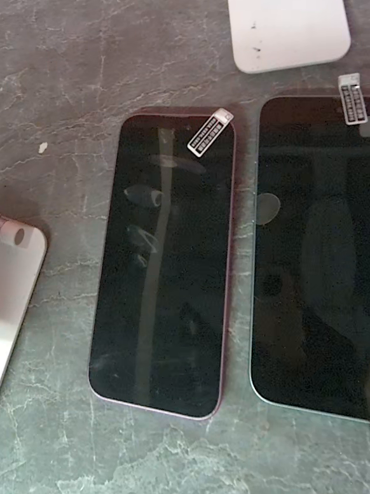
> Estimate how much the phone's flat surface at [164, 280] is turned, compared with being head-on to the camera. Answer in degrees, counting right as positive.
-12
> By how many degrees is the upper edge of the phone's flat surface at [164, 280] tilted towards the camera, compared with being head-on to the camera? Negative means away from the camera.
-1
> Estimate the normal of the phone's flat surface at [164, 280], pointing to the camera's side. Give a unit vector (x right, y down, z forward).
[-0.16, -0.08, -0.98]
